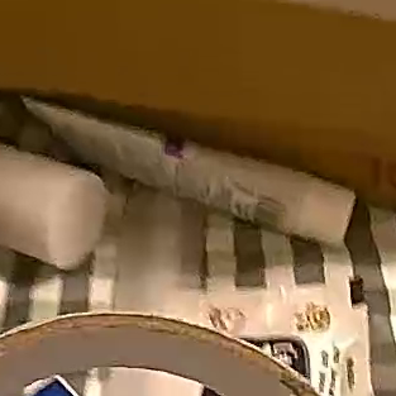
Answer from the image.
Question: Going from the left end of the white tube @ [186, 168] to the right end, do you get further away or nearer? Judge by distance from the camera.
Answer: nearer

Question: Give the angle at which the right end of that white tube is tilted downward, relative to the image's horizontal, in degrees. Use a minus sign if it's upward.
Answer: 18

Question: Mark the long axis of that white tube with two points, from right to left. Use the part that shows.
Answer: [349, 224] and [21, 116]

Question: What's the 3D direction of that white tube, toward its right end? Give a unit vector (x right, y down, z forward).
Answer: (0.94, 0.32, -0.12)

